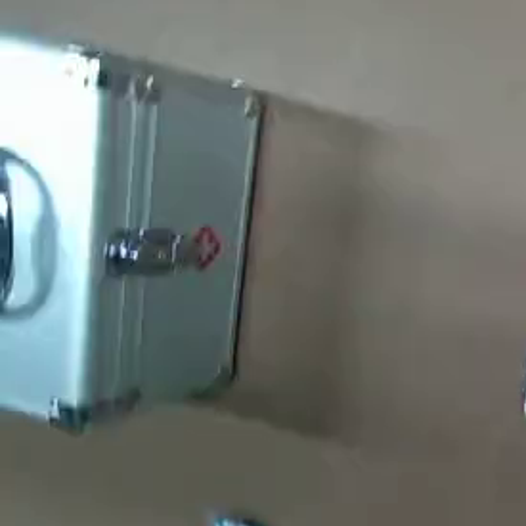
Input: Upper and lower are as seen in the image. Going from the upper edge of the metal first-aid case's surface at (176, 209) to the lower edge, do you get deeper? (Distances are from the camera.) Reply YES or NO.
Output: YES
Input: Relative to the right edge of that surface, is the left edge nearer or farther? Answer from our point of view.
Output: Nearer
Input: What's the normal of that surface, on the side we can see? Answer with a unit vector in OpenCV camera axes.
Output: [0.80, 0.20, -0.56]
